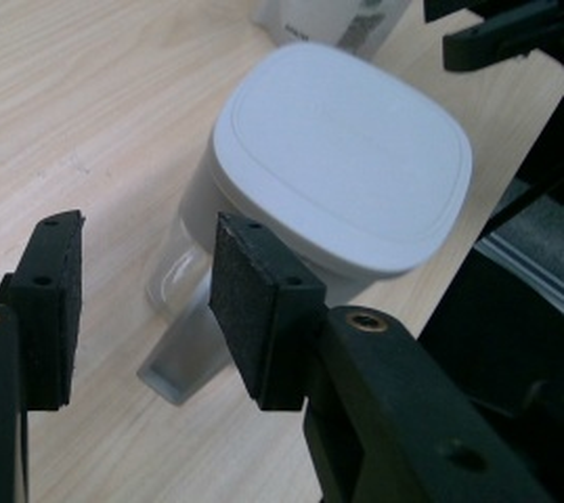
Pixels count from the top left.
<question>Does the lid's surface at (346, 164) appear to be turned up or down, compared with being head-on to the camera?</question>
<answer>up</answer>
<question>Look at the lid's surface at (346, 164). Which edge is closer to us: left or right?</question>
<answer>the left edge</answer>
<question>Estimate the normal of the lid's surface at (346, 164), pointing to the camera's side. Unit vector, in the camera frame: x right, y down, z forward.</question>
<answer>x=0.44, y=-0.48, z=-0.75</answer>
